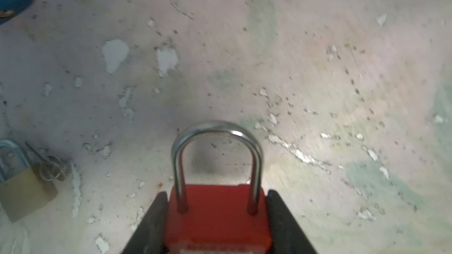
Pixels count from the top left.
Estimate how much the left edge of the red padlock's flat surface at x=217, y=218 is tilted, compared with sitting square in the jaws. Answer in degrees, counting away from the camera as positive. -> 1
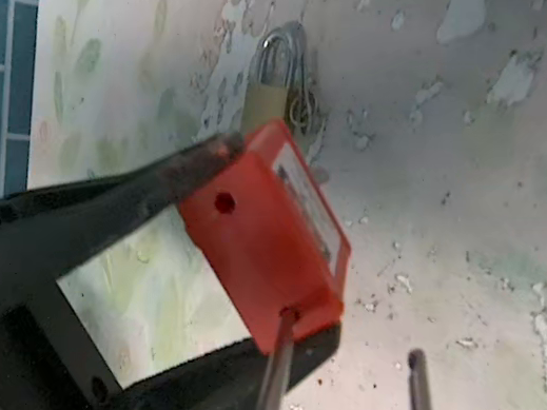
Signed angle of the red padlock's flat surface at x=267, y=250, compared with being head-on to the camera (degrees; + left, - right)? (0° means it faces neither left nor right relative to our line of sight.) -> 6
